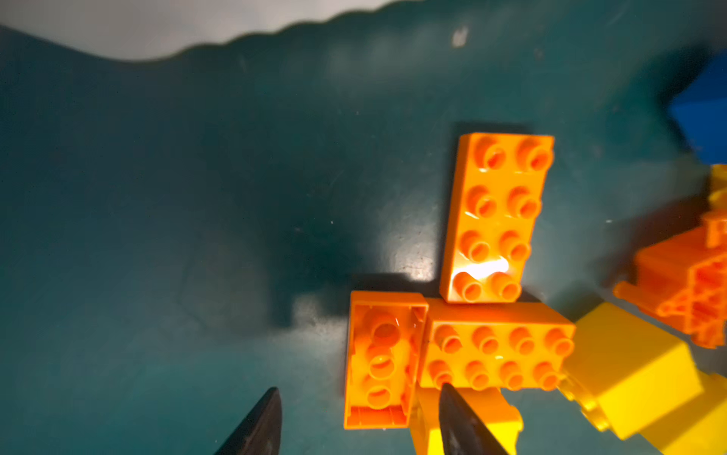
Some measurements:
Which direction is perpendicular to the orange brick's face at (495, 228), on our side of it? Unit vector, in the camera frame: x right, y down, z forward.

[0.09, 0.24, -0.97]

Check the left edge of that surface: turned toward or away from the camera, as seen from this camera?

toward the camera

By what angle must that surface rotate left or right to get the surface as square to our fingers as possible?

turn it 3° left

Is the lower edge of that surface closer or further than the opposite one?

further

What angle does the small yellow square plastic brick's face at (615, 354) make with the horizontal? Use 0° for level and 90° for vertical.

81°

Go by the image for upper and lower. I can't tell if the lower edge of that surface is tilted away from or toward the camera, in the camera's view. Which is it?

toward the camera

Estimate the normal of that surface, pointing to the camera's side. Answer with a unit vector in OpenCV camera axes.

[-0.59, -0.70, -0.41]

